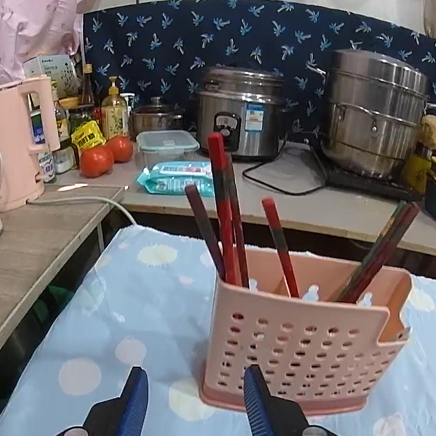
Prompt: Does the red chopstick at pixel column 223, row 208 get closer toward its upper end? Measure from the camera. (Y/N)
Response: Y

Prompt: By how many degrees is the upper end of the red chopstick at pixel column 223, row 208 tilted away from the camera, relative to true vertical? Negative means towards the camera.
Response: 0

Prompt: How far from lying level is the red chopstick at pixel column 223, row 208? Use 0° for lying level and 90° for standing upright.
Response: 79°.

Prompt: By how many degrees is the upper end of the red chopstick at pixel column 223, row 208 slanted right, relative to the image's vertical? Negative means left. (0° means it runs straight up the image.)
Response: -7

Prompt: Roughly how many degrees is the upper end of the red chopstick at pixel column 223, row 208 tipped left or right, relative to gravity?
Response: Left by 11°.

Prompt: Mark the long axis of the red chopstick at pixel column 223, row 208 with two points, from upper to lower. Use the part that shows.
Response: column 213, row 132 and column 231, row 284

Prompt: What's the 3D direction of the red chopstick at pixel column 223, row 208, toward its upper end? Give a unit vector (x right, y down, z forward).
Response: [-0.11, -0.88, -0.46]

